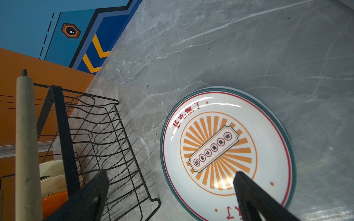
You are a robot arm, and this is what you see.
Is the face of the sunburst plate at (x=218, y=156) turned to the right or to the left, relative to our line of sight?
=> left
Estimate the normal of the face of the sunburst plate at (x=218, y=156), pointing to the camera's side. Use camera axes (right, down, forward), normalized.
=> x=-0.55, y=-0.05, z=-0.83
